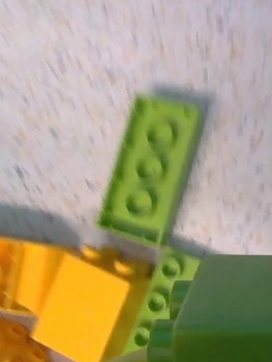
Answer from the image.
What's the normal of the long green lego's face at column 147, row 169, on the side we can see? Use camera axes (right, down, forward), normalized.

x=-0.38, y=-0.12, z=-0.92

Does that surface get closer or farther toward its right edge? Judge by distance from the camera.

Closer.

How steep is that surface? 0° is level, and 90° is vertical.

1°.

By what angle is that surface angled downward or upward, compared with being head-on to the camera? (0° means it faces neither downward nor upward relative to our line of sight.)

9° up.

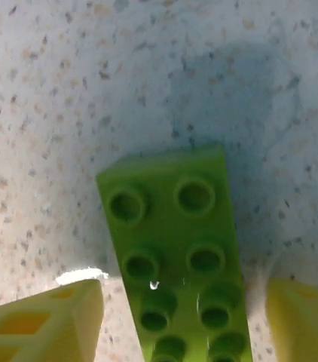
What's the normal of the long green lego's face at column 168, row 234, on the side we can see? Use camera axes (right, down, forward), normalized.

x=-0.15, y=0.31, z=-0.94

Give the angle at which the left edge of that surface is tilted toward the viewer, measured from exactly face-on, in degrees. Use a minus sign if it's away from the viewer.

-8

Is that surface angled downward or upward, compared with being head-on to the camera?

Down.

